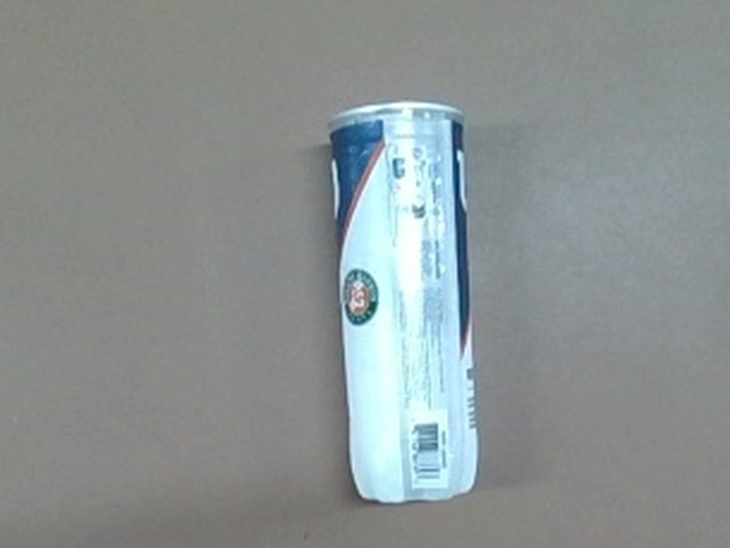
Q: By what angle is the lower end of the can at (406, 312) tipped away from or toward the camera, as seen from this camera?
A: Toward the camera by 3 degrees.
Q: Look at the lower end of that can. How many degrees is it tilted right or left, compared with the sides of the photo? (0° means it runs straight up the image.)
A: Right by 3 degrees.
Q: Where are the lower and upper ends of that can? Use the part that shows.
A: (418, 500) and (394, 103)
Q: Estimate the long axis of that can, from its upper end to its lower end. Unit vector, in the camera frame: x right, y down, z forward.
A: [0.06, 0.99, -0.09]
